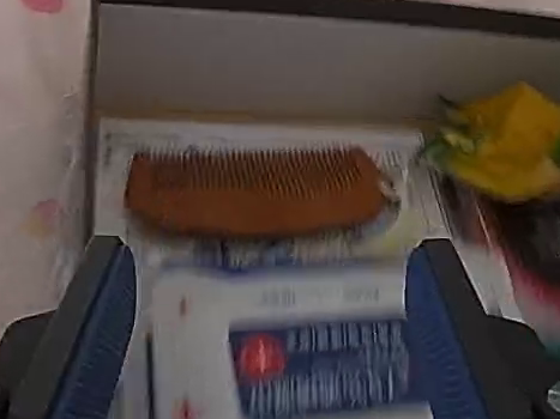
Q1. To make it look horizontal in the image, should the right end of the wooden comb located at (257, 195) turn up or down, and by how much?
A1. Turn it down by 2°.

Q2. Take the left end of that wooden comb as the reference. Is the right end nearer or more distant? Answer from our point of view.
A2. More distant.

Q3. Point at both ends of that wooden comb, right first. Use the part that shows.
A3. (390, 188) and (125, 199)

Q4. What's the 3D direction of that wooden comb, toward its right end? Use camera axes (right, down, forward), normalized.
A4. [0.95, -0.05, 0.31]

